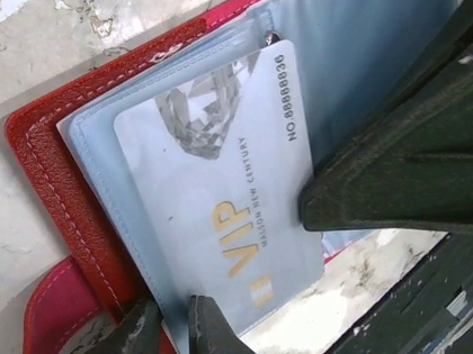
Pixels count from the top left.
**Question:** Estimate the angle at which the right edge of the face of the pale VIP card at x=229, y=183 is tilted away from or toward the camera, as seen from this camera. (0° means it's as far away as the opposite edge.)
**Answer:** 36 degrees away from the camera

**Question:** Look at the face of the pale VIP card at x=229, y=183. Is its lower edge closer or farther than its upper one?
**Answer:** Farther

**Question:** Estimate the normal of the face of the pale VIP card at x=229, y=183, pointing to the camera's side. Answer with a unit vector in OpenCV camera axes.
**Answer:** (0.57, 0.29, -0.77)

